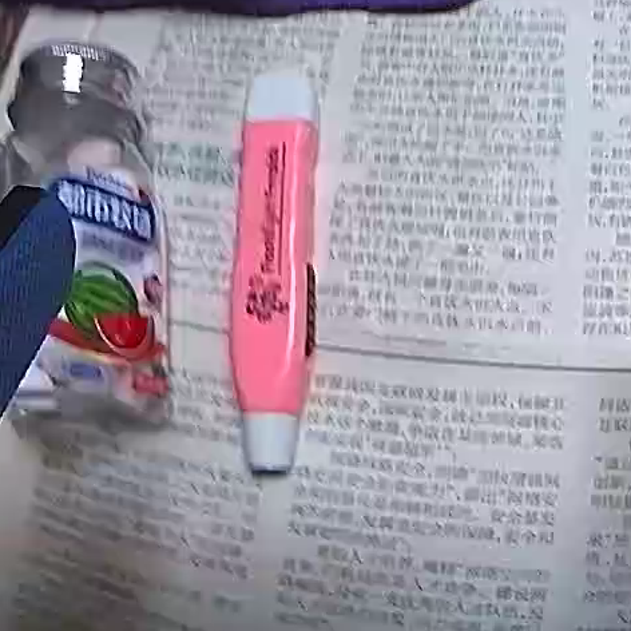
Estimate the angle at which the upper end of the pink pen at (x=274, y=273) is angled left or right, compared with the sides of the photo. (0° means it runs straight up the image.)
2 degrees right

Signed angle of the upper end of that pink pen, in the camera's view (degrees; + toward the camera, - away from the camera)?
-15

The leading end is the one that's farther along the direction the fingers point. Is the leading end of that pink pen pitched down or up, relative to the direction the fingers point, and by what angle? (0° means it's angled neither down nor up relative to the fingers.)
40 degrees up

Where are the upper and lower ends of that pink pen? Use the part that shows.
(x=285, y=71) and (x=269, y=474)

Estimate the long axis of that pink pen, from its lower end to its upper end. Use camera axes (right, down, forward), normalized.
x=0.03, y=-0.98, z=0.19

